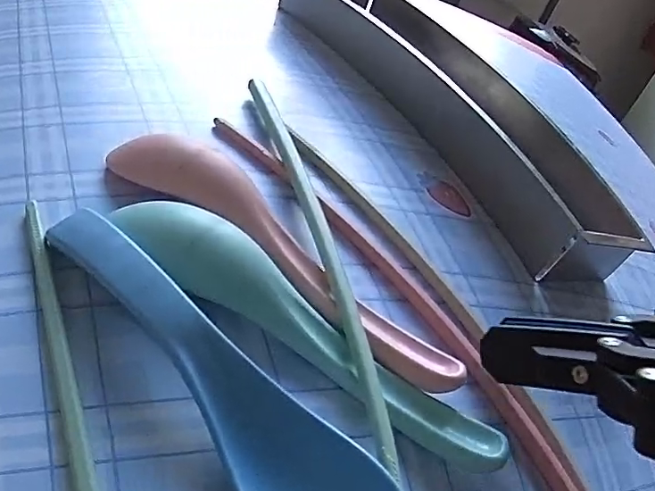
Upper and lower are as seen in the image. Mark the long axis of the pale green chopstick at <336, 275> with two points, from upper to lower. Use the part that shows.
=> <252, 80> and <393, 482>
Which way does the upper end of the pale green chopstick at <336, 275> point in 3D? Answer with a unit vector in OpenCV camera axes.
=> x=-0.24, y=-0.70, z=0.67
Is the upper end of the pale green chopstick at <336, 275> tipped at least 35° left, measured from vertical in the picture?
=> No
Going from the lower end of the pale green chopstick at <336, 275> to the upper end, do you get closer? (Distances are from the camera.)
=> No
